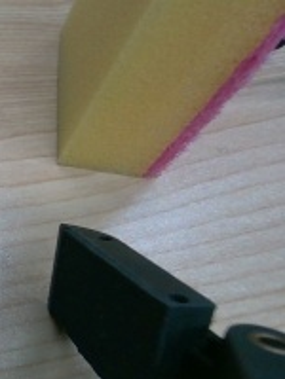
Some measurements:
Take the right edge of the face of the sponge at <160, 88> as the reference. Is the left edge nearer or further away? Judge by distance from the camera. nearer
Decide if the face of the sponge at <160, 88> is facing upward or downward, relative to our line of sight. downward
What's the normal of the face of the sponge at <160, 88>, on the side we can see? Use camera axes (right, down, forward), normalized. x=0.08, y=0.78, z=-0.62
